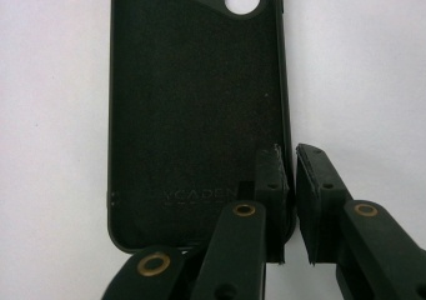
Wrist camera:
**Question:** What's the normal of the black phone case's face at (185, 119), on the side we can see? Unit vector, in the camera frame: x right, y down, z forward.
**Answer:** [-0.21, -0.10, -0.97]

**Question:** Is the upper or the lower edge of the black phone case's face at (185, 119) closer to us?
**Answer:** the lower edge

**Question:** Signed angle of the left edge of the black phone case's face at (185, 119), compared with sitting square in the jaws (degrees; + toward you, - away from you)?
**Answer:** -2

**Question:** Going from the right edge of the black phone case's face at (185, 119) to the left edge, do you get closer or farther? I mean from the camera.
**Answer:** farther

